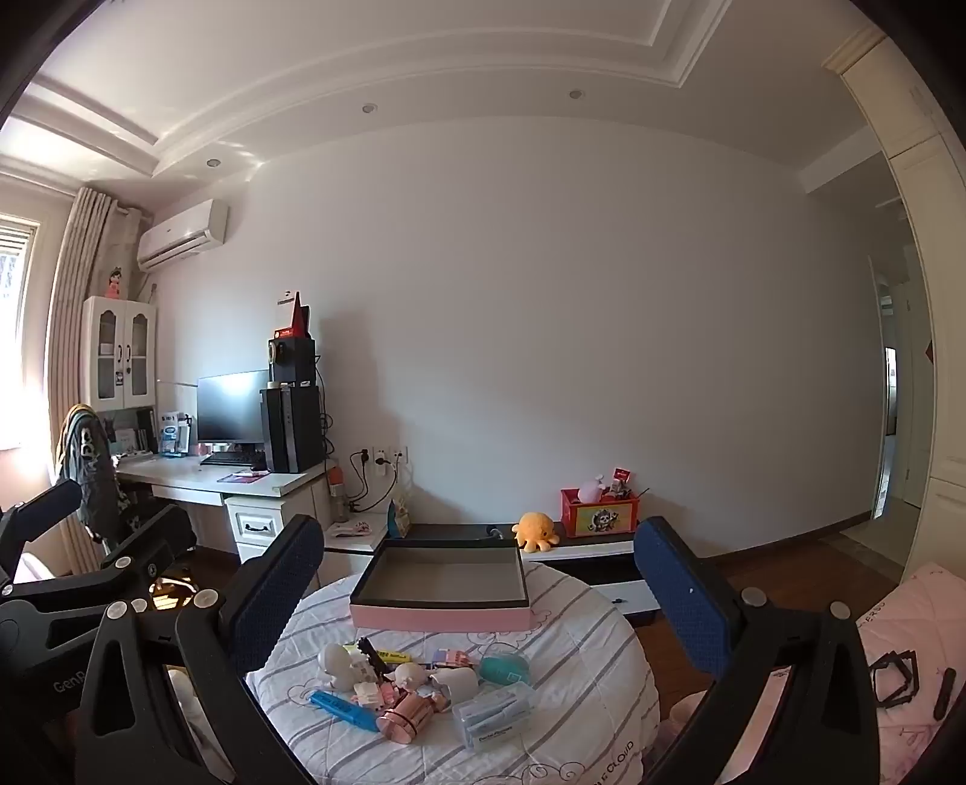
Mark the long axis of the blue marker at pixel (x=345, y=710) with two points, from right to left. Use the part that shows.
(x=381, y=726) and (x=310, y=693)
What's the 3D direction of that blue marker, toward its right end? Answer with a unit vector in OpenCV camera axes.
(0.94, -0.08, -0.34)
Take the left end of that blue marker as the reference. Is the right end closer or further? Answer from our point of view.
Closer.
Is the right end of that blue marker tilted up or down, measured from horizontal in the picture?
Down.
